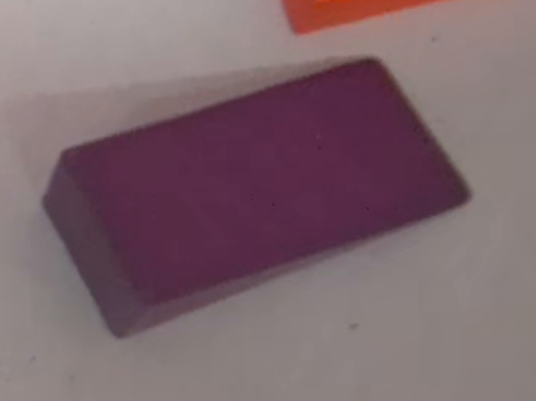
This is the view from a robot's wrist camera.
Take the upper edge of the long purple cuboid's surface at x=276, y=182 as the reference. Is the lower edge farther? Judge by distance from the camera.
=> No
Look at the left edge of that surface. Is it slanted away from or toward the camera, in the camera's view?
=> Toward
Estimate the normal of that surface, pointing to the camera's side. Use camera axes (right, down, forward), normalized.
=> (0.50, -0.38, -0.78)
